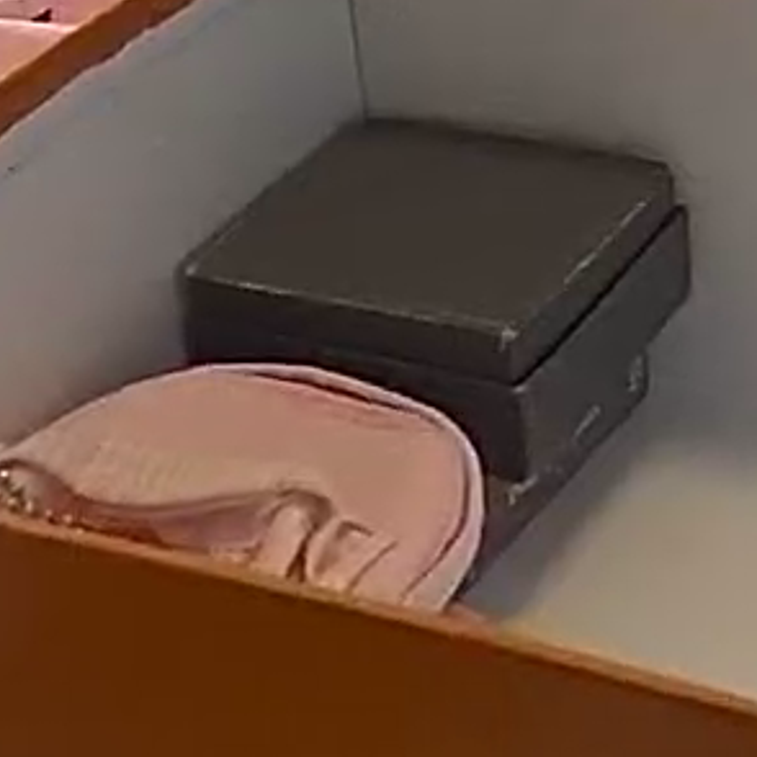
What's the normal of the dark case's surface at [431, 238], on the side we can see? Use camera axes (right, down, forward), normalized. x=-0.10, y=-0.83, z=-0.55
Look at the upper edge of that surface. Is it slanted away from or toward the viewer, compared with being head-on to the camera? away
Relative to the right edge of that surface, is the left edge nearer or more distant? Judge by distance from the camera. more distant
